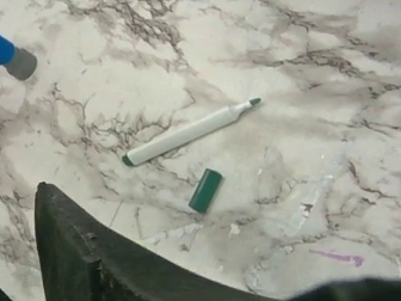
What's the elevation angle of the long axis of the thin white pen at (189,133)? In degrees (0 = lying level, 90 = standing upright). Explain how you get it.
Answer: Ends: left (123,161); right (261,101)
Axis, right to left (right, down, forward): [-0.88, 0.40, 0.25]
Up: [-0.43, -0.34, -0.84]
Result: 2 degrees
